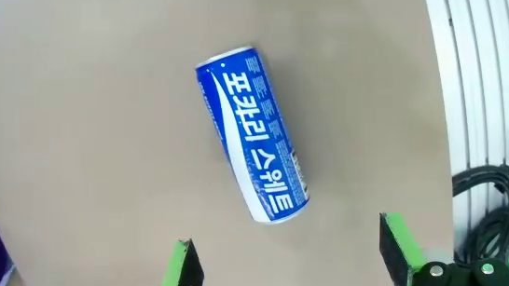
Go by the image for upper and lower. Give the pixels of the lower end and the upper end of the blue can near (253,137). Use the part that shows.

(283,220) and (224,53)

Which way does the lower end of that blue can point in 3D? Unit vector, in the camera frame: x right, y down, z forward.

[0.33, 0.92, 0.20]

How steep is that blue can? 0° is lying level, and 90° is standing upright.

0 degrees

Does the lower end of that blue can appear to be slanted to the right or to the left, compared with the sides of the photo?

Right

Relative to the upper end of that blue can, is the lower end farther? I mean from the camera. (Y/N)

Y

